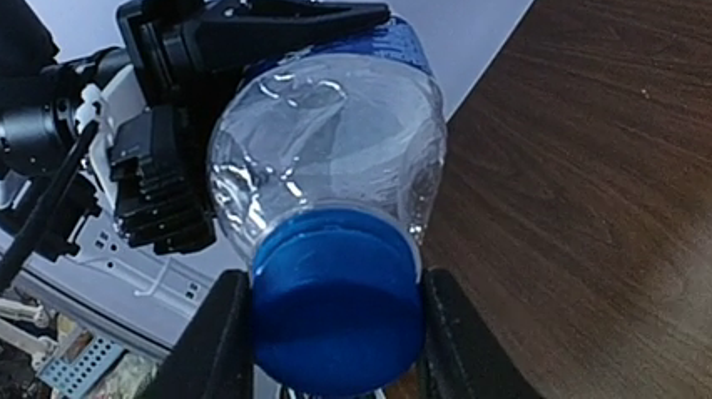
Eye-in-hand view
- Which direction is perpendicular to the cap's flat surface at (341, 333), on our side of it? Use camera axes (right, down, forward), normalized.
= [0.04, 0.32, -0.95]
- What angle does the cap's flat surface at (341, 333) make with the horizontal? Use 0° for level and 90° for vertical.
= 73°
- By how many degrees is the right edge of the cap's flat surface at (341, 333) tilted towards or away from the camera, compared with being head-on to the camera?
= 1° away
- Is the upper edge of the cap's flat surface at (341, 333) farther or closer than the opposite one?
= closer
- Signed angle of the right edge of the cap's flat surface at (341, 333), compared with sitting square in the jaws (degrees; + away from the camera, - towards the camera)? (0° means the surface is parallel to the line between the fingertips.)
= 0
